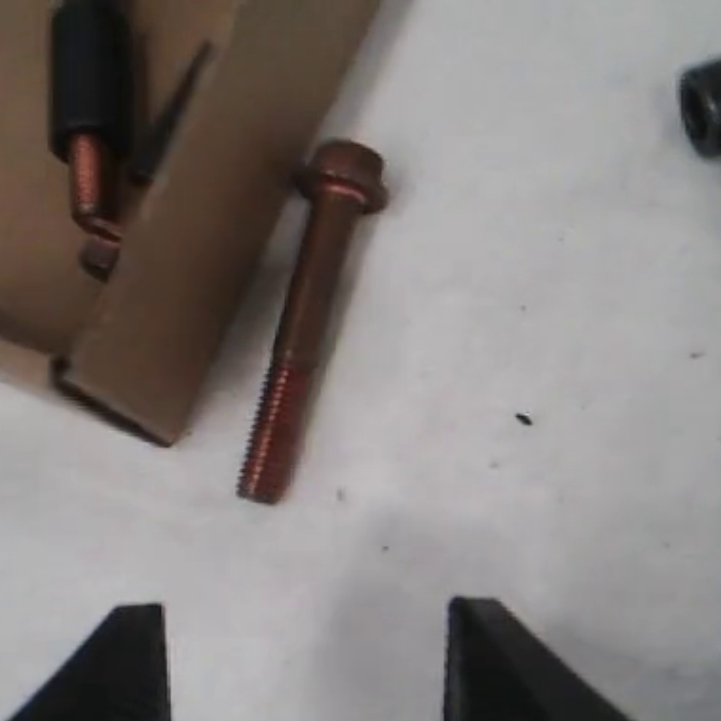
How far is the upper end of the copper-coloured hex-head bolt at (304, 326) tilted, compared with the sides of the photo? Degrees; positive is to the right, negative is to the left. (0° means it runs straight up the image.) 14
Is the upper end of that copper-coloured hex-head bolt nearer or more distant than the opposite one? more distant
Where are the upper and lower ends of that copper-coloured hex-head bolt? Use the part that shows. (352, 142) and (259, 502)
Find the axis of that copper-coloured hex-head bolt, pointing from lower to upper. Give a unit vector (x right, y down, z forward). (0.23, -0.95, 0.22)
